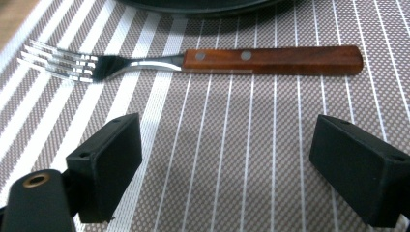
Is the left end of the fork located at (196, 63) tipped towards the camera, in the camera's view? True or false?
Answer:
false
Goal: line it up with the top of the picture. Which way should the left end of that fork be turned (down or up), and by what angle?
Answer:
turn it 2 degrees up
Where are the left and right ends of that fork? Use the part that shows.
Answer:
(20, 68) and (363, 58)
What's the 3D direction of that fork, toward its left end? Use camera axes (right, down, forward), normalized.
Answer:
x=-0.97, y=-0.03, z=0.23
